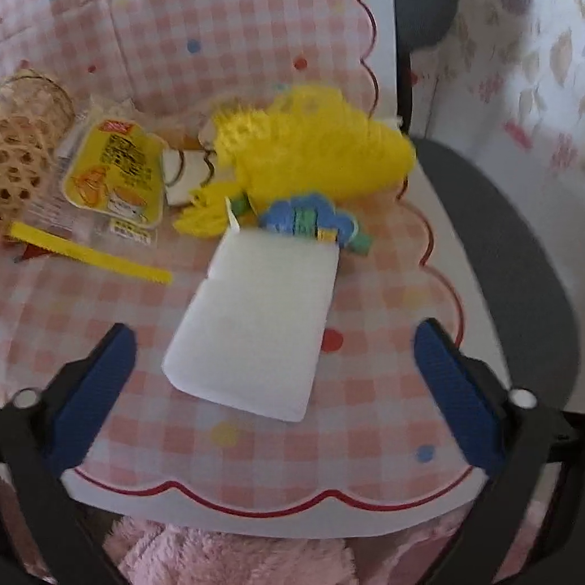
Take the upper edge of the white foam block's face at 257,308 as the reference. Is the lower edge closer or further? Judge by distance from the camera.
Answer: closer
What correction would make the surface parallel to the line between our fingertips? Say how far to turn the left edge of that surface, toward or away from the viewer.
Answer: turn it toward the viewer by 3 degrees
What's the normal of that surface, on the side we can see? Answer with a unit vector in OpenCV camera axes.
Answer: [0.00, -0.56, -0.83]
